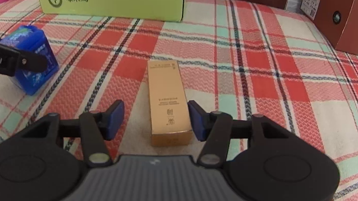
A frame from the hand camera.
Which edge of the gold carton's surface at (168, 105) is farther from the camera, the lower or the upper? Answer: The upper edge.
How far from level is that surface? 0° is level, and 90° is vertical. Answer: 3 degrees.
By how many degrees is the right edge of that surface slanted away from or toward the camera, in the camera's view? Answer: 1 degree away from the camera.
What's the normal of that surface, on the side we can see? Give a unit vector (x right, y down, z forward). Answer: x=0.05, y=-0.58, z=-0.81
